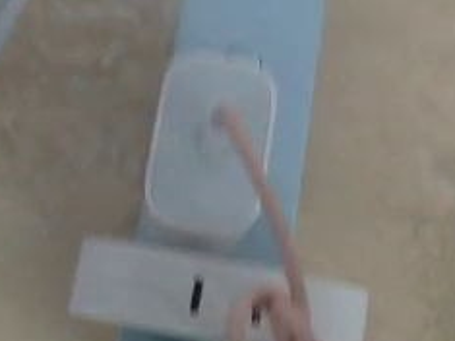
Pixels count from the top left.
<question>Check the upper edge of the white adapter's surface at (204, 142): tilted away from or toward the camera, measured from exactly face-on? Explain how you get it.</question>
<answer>Normal (right, down, forward): x=0.06, y=-0.37, z=-0.93
Result: Away</answer>
